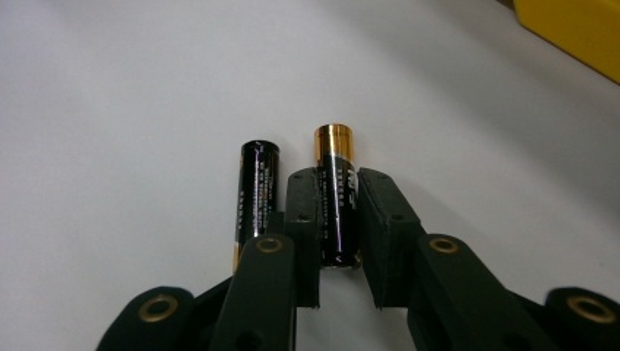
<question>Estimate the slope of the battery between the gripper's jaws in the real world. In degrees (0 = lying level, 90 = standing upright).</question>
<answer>6 degrees.</answer>
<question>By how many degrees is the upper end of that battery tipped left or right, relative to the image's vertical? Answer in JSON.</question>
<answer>{"direction": "left", "degrees": 4}</answer>
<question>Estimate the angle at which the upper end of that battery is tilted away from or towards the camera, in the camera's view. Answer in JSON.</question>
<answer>{"direction": "away", "degrees": 13}</answer>
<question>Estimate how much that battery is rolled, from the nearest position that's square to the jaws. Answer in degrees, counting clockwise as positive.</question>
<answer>-4</answer>
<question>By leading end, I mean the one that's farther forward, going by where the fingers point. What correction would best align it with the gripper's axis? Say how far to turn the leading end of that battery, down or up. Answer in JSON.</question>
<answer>{"turn": "down", "degrees": 56}</answer>
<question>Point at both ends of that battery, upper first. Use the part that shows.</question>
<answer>(332,124) and (342,268)</answer>
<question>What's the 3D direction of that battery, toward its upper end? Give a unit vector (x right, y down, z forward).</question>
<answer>(-0.05, -0.96, 0.28)</answer>
